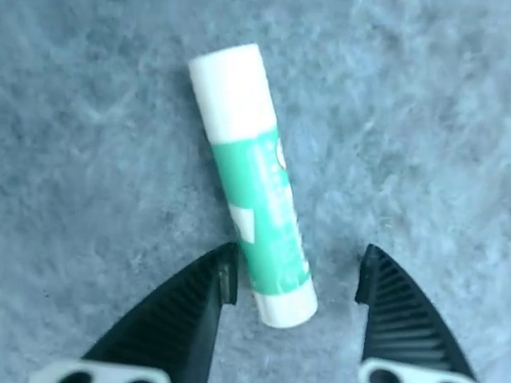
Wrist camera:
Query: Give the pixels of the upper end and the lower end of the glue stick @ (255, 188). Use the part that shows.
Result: (222, 49) and (289, 327)
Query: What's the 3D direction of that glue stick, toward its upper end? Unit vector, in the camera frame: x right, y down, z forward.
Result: (-0.22, -0.93, -0.29)
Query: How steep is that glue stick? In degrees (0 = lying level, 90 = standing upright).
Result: 3 degrees
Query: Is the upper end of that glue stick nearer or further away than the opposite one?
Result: Nearer
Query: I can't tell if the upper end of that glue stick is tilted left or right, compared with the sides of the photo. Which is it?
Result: Left
